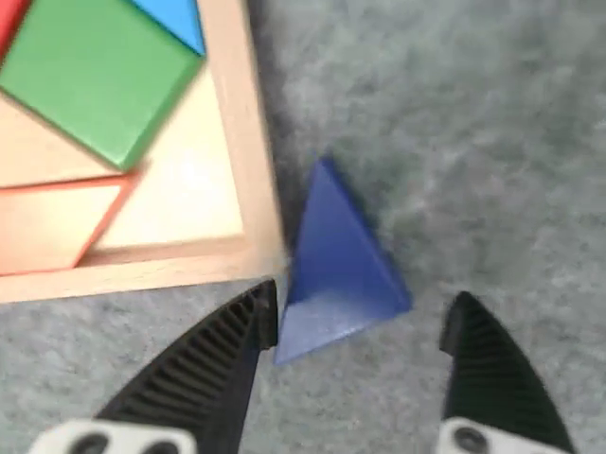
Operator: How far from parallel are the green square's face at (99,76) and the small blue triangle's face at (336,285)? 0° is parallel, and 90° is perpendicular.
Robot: 4 degrees
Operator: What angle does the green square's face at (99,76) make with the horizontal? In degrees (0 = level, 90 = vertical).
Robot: 3 degrees
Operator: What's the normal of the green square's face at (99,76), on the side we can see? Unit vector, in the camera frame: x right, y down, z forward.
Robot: [-0.02, 0.39, -0.92]
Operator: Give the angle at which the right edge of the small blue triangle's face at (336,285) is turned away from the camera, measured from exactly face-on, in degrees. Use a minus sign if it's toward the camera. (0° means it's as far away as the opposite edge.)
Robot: -1
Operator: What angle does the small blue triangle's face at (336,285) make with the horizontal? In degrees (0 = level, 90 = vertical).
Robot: 5 degrees
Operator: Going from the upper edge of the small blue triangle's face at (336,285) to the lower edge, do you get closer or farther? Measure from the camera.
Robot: Farther
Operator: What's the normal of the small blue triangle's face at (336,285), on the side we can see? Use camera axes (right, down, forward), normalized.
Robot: [-0.09, 0.39, -0.92]
